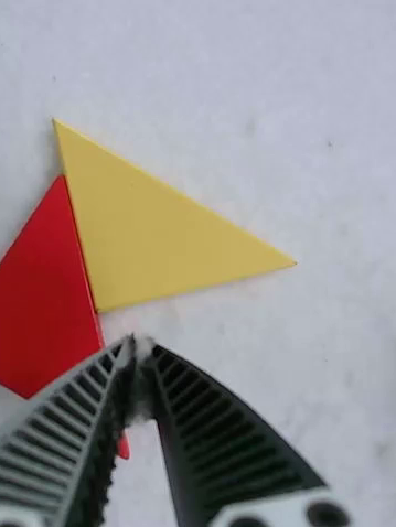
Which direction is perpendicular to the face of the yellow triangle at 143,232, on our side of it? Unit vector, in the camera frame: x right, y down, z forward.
[0.11, -0.04, -0.99]
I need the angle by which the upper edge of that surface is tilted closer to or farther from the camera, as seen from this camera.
Farther by 6°.
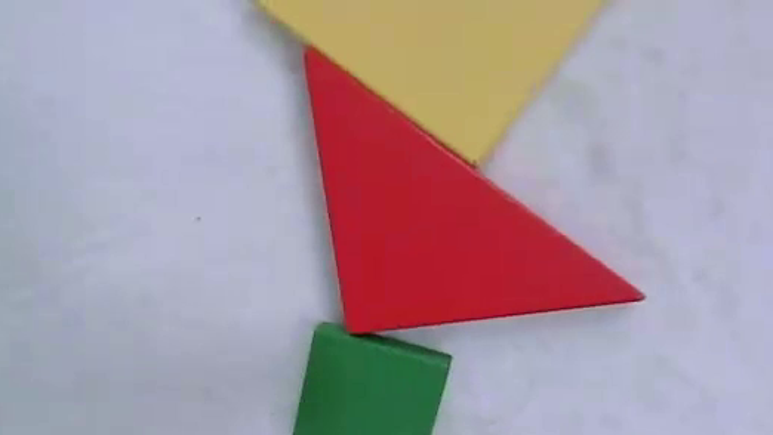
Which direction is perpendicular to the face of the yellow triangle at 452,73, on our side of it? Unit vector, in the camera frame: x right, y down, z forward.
[-0.08, 0.11, -0.99]
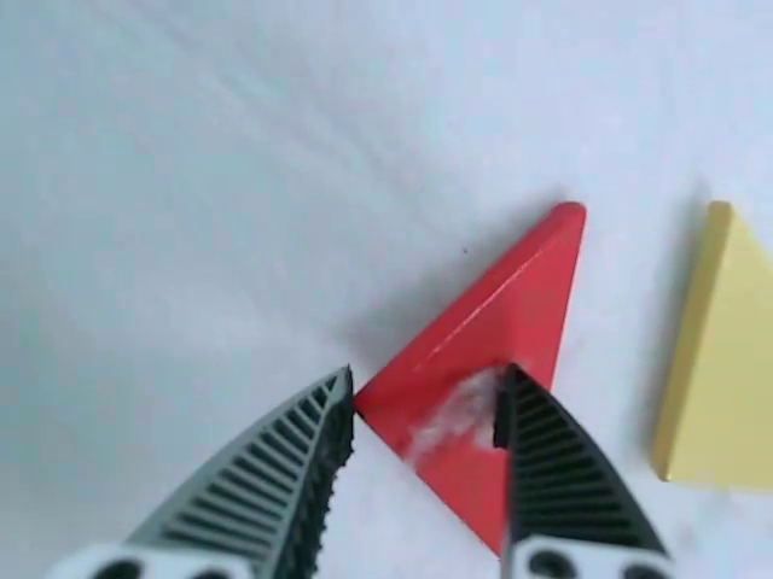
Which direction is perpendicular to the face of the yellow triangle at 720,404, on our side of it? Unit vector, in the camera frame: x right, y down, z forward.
[0.09, 0.29, -0.95]
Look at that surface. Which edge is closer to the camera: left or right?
Left.
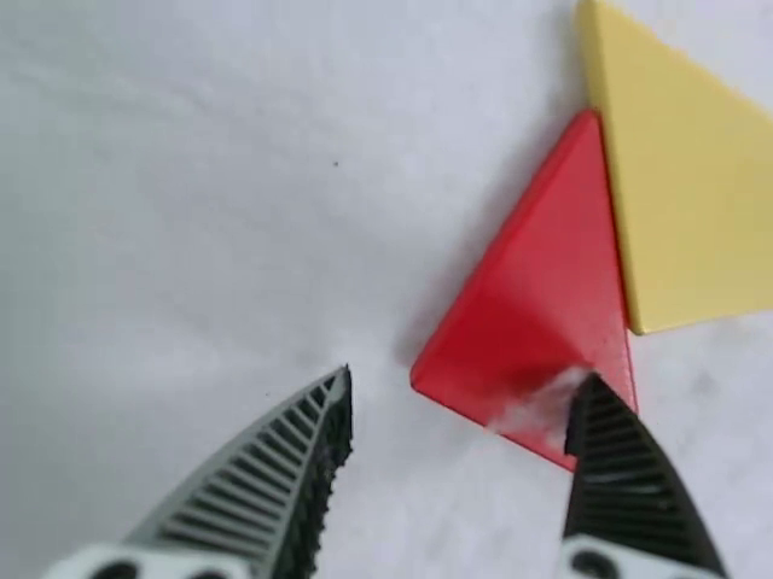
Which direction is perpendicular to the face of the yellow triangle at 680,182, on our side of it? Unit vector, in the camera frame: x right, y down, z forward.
[-0.02, 0.36, -0.93]
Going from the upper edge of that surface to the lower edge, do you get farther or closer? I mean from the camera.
Farther.
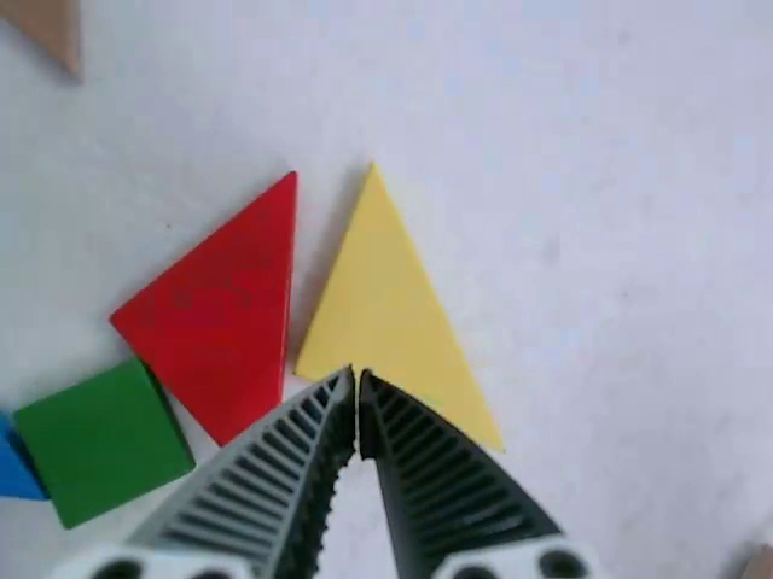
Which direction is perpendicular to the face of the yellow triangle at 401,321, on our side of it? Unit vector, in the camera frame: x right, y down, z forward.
[0.16, 0.01, -0.99]
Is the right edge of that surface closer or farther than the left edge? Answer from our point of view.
Farther.
